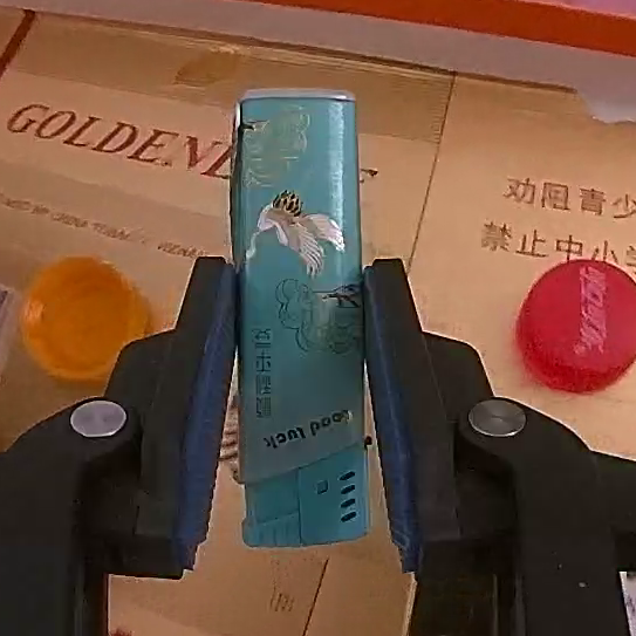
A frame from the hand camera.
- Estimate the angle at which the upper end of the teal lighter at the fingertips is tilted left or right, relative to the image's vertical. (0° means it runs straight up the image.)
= 0 degrees
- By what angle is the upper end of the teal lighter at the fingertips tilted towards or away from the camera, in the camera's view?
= Away by 7 degrees
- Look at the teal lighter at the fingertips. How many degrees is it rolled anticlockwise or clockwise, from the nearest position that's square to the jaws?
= 0 degrees
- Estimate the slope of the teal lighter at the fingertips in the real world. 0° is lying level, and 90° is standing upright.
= 12 degrees
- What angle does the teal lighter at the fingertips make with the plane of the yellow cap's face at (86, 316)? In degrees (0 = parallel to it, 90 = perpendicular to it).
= 4 degrees
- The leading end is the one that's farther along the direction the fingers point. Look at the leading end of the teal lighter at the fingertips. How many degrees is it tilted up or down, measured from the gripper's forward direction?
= Up by 50 degrees
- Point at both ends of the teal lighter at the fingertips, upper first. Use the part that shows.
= (302, 89) and (303, 548)
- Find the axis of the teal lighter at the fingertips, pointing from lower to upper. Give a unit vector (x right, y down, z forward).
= [-0.01, -0.99, 0.12]
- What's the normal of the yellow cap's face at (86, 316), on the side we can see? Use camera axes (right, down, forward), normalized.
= [-0.14, -0.05, -0.99]
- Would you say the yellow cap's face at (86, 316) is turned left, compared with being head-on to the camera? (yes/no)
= Yes
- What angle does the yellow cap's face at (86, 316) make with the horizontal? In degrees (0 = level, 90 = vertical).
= 15 degrees
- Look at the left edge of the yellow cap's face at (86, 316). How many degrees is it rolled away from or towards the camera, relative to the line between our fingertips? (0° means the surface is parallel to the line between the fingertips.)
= Away by 9 degrees
